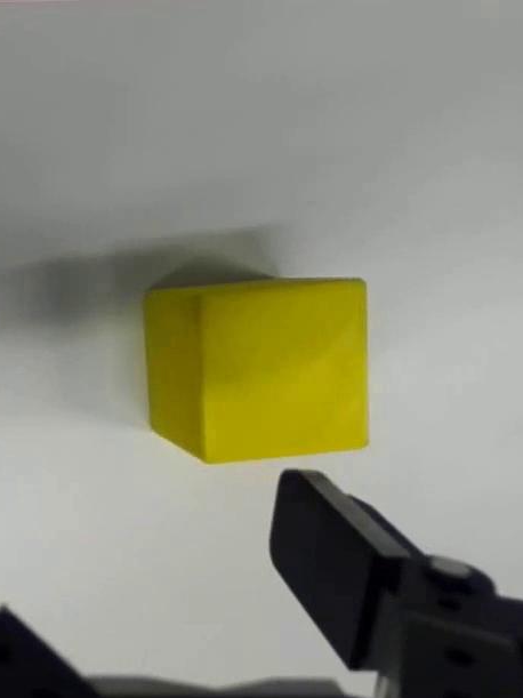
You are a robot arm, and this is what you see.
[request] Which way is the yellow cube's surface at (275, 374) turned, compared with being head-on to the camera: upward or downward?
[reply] Down
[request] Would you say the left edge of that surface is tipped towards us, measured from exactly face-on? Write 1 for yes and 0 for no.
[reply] 1
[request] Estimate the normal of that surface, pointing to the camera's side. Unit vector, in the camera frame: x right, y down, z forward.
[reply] x=0.45, y=0.10, z=-0.89
